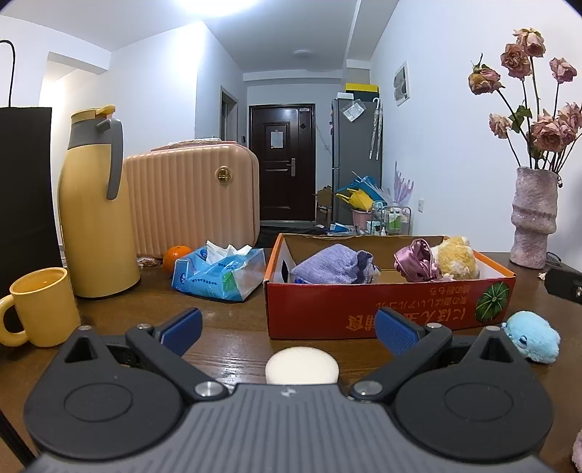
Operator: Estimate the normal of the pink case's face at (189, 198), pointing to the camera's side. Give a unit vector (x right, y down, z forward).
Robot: [-0.03, 0.23, -0.97]
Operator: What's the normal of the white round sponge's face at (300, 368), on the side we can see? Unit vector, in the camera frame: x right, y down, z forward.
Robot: [0.01, -0.96, -0.28]
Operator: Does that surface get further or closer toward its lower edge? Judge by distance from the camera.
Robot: closer
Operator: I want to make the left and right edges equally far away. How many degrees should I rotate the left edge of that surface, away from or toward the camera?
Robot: turn it 3° away from the camera
